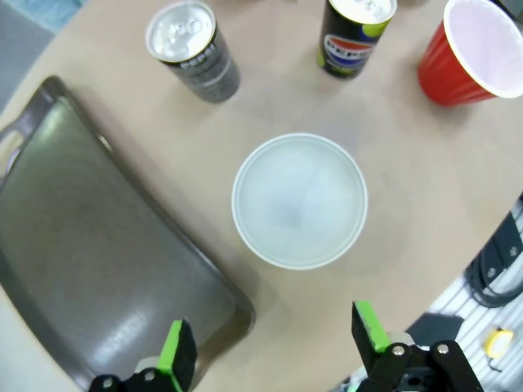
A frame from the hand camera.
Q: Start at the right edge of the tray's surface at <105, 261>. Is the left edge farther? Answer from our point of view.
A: yep
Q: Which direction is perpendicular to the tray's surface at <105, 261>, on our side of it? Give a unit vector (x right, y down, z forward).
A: x=-0.07, y=0.01, z=-1.00
